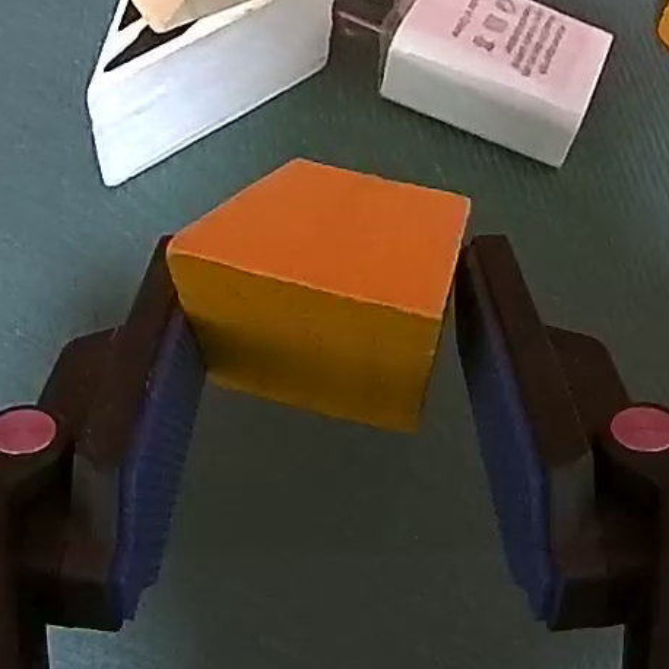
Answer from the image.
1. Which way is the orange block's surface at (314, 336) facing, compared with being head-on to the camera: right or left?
Left.
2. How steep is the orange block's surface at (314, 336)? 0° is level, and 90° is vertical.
77 degrees.
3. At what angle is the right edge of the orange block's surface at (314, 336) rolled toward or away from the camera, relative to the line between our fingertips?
13 degrees toward the camera.
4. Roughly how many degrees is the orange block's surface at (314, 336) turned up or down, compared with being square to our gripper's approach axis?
16 degrees down.
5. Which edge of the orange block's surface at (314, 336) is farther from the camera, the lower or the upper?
The lower edge.
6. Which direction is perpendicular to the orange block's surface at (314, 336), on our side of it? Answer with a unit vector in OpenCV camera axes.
(-0.22, 0.75, -0.62)
